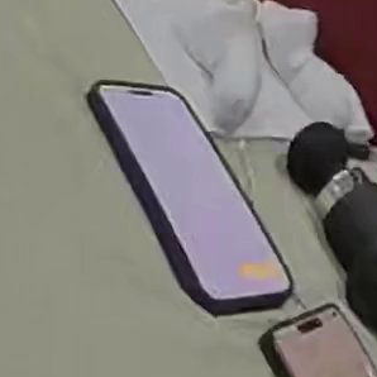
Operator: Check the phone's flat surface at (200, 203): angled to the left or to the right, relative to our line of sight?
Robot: To the right.
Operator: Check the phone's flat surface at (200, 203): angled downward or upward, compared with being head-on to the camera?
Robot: Upward.
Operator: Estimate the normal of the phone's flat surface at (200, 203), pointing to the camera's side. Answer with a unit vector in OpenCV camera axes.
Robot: [0.58, -0.64, -0.51]
